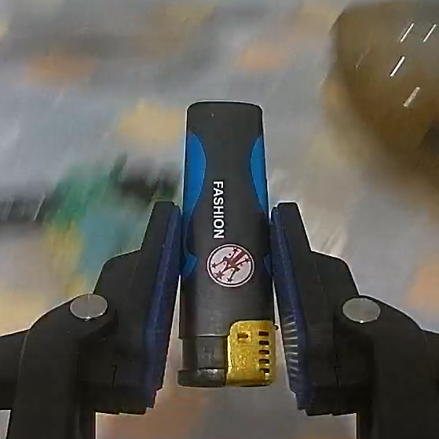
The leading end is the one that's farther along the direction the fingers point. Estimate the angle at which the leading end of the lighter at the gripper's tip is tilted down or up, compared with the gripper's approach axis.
up by 35 deg
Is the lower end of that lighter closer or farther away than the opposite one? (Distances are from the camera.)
closer
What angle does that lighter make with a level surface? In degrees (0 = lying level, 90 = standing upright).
15 deg
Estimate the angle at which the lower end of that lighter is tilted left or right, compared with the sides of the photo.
0 deg
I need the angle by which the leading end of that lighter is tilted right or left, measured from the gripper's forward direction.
right by 1 deg
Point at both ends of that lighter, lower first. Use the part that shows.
(224, 388) and (226, 101)
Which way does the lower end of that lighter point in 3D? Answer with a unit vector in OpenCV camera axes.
x=-0.01, y=0.91, z=-0.41
